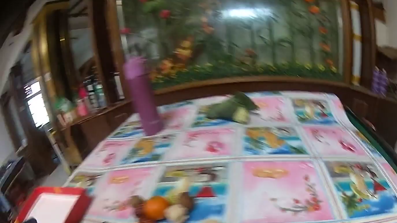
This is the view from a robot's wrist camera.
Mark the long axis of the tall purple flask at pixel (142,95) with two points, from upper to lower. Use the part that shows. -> (131,57) and (156,133)
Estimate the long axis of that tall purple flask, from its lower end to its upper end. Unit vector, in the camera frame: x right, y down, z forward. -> (-0.21, -0.91, -0.36)
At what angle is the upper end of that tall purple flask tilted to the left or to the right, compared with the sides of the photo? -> left by 18 degrees
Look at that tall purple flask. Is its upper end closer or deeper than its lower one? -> closer
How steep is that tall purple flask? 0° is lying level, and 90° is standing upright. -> 88 degrees
